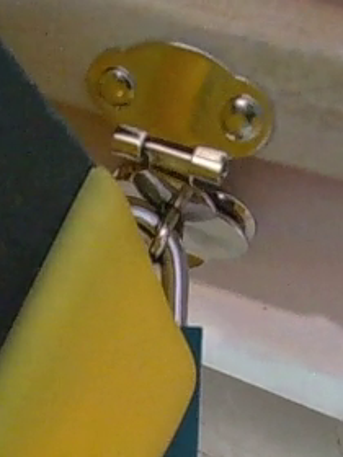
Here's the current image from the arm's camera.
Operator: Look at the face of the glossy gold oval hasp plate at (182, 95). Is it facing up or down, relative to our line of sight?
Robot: Down.
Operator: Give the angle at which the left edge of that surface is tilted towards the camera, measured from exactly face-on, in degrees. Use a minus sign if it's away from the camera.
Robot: -20
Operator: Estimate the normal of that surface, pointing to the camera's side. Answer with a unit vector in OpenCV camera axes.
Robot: x=-0.33, y=0.57, z=-0.75
